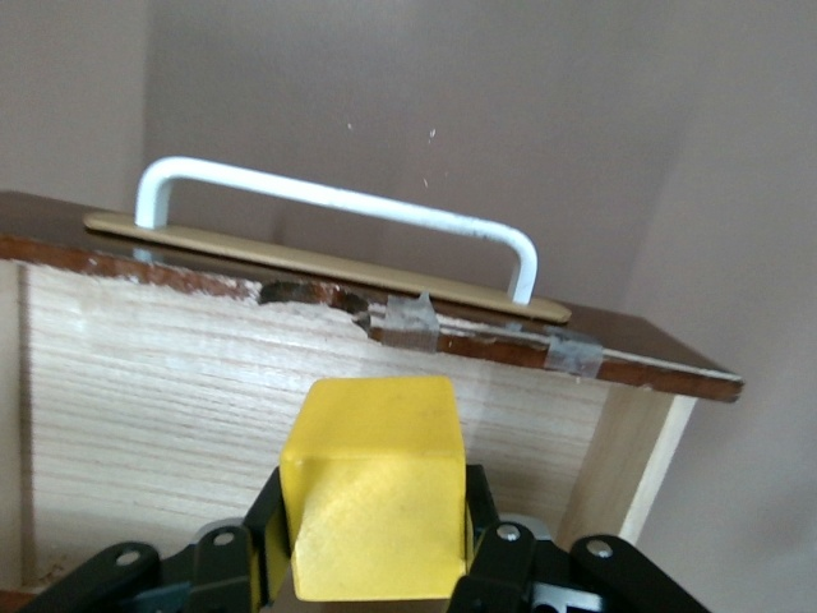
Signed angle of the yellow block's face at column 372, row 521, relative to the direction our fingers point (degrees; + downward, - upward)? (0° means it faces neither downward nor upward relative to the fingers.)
6
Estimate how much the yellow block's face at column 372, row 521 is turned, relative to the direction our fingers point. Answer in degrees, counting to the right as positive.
-1
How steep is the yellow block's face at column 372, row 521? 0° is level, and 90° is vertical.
6 deg
